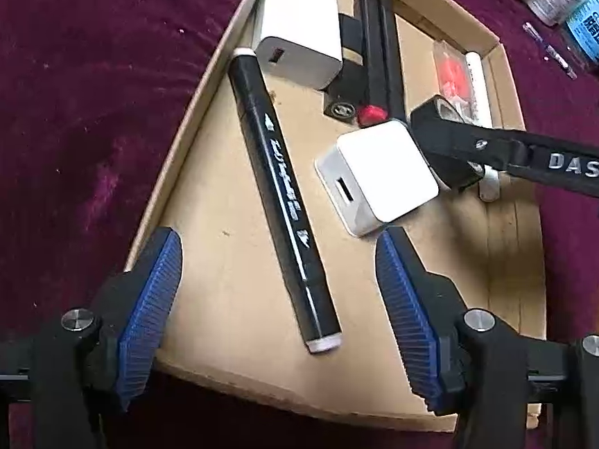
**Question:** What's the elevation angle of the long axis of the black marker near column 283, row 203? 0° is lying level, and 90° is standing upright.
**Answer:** 0 degrees

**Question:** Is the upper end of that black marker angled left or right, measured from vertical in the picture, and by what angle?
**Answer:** 17 degrees left

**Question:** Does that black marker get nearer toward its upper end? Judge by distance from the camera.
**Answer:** no

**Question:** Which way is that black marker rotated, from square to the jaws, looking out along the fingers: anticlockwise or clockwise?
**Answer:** anticlockwise

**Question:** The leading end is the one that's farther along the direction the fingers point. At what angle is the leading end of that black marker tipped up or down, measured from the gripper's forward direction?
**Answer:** 49 degrees up

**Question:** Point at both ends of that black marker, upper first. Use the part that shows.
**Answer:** column 238, row 55 and column 328, row 351

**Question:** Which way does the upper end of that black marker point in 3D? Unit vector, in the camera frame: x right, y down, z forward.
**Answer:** [-0.29, -0.94, 0.20]

